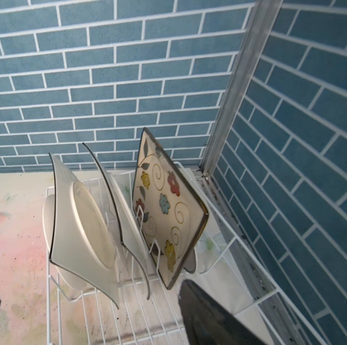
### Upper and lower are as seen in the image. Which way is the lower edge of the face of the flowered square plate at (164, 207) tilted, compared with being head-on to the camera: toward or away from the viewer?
away

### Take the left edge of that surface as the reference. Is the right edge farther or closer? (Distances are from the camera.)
closer

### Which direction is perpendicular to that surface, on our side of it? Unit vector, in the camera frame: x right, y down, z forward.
[-0.88, 0.12, -0.47]

